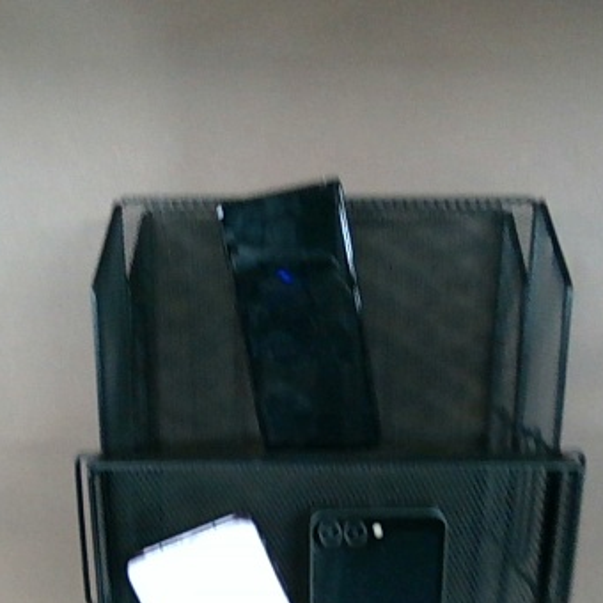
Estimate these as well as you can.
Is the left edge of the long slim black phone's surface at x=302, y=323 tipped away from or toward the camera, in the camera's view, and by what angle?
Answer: 0 deg
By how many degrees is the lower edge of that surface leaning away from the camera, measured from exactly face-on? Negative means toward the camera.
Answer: 4
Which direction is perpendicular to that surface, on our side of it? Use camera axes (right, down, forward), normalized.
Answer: x=-0.01, y=0.04, z=-1.00
